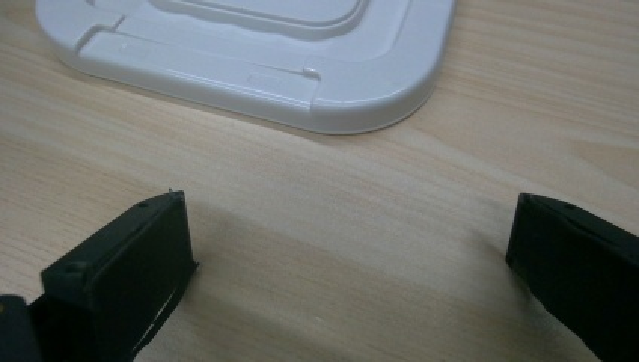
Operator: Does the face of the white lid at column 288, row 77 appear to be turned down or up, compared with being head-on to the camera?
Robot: up
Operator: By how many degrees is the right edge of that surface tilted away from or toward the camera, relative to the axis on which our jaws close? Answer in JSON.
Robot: {"direction": "toward", "degrees": 2}
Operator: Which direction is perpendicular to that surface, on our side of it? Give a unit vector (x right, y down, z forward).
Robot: x=-0.03, y=-0.47, z=-0.88
